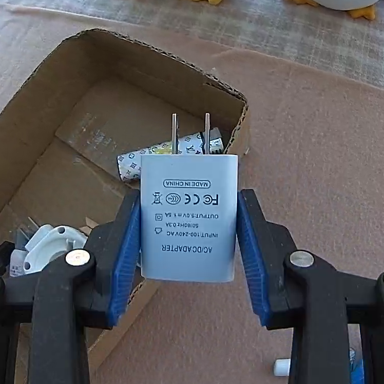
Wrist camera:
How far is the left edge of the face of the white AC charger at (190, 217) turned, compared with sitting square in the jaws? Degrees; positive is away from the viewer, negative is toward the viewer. 7
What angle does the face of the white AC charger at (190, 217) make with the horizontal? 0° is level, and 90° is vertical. 16°.
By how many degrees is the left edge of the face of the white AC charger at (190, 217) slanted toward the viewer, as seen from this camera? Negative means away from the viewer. -6
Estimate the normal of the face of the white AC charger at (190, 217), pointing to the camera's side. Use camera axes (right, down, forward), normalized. (-0.10, 0.03, -0.99)
